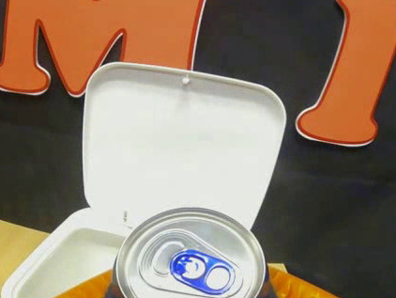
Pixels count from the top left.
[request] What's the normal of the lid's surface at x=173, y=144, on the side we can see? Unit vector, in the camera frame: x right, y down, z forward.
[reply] (-0.09, 0.37, -0.92)
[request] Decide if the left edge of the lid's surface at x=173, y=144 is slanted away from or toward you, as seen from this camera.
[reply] away
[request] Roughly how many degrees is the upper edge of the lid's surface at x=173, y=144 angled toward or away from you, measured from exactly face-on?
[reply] toward by 21°
